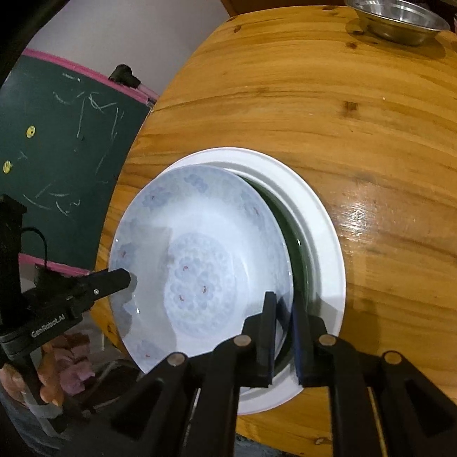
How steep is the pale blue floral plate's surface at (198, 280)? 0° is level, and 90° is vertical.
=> 4°
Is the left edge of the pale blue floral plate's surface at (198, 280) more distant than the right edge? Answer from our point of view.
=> yes
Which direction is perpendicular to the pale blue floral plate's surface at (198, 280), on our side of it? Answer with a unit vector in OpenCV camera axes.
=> [-0.48, -0.15, -0.87]
